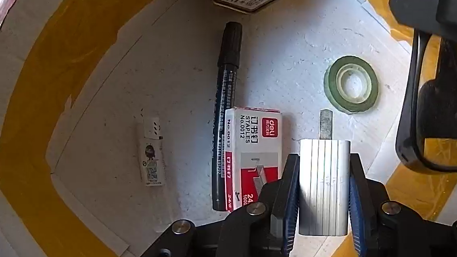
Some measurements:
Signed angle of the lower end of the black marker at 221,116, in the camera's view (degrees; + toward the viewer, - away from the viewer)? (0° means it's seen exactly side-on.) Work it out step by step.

Ends: lower 216,210; upper 236,22
Axis, upper to lower (right, down, forward): x=-0.10, y=0.99, z=-0.07
Result: 7

